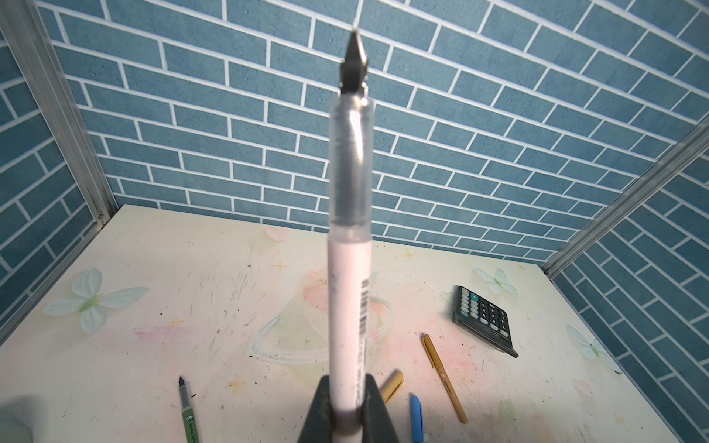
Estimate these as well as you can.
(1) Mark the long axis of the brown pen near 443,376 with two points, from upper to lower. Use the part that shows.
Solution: 423,335 and 466,423
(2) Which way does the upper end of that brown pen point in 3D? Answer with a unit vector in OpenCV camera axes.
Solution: x=-0.32, y=-0.67, z=0.67
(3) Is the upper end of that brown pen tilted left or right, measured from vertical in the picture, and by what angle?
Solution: 26° left
